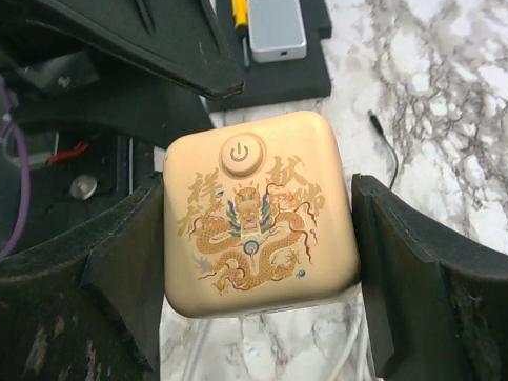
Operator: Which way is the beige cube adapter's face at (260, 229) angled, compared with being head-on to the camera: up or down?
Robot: Up.
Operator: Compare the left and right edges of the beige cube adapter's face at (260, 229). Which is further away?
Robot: Left.
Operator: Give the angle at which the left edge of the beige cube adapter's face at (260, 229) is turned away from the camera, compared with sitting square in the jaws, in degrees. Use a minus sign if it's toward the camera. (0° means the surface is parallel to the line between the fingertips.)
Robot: 8
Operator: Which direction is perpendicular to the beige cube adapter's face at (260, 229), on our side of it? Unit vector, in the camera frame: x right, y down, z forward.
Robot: [-0.23, -0.24, -0.94]
